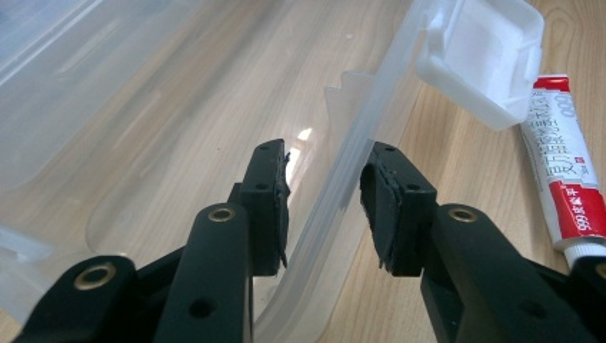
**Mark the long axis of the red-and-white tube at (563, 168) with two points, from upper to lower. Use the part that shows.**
(543, 76) and (585, 267)

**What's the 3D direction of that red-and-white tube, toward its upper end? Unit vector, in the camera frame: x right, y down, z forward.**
x=0.27, y=-0.81, z=0.52

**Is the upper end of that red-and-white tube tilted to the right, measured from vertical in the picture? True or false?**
false

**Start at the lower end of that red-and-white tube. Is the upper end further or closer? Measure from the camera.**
further

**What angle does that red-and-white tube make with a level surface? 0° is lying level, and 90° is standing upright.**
4°

